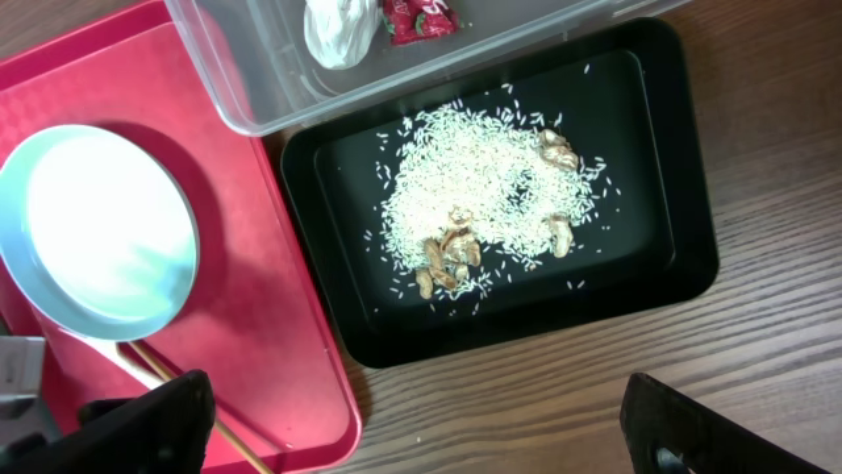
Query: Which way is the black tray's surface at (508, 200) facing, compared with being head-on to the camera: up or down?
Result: down
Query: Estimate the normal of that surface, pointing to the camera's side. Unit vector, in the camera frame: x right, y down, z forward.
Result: x=-0.11, y=0.22, z=-0.97
